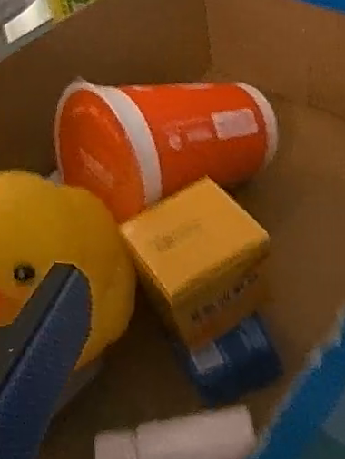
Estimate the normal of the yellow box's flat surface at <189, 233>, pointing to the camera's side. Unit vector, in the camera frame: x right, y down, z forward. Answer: [-0.15, -0.64, -0.76]
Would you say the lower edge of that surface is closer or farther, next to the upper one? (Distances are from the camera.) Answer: Closer
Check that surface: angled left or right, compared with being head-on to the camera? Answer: Left
